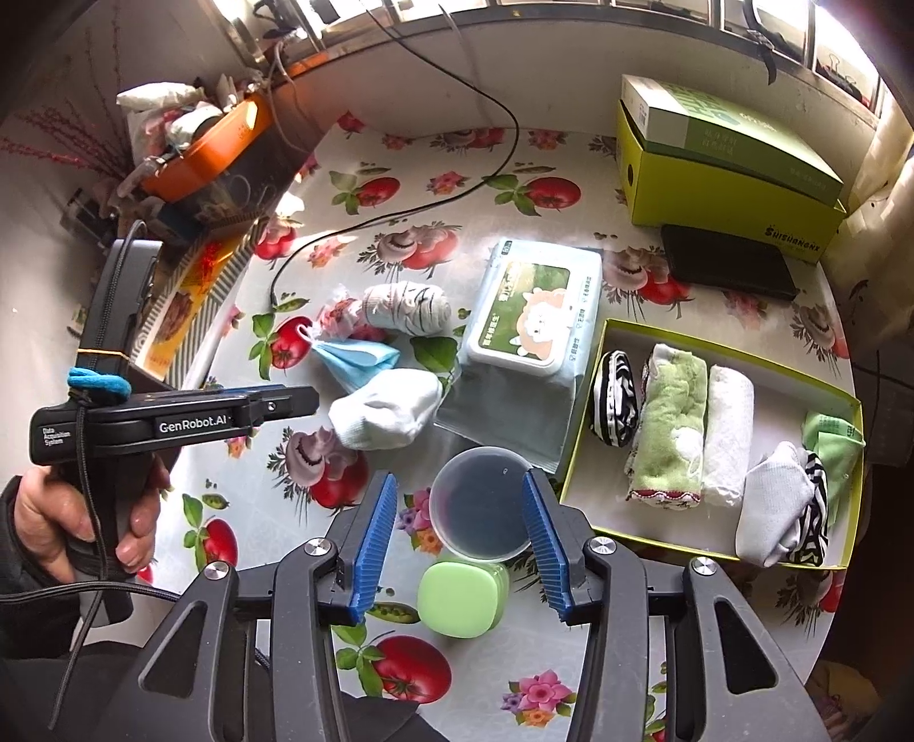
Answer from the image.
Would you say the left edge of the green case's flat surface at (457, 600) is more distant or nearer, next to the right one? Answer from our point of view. More distant
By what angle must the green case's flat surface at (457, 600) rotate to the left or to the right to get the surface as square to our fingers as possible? Turn it right by 17 deg
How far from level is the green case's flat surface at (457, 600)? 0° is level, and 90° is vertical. 0 deg
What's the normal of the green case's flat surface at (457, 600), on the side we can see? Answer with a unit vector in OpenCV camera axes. x=-0.24, y=-0.41, z=-0.88
